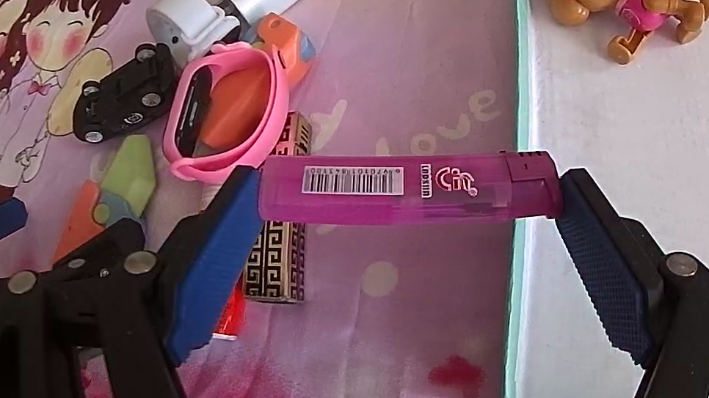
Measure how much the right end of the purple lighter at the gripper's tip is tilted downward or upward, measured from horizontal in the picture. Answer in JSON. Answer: {"direction": "none", "degrees": 0}
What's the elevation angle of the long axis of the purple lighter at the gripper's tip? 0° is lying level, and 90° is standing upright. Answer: 11°
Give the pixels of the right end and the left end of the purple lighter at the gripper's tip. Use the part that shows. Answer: (559, 185) and (259, 186)
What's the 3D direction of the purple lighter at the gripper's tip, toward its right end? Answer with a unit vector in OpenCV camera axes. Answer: x=1.00, y=0.02, z=-0.10
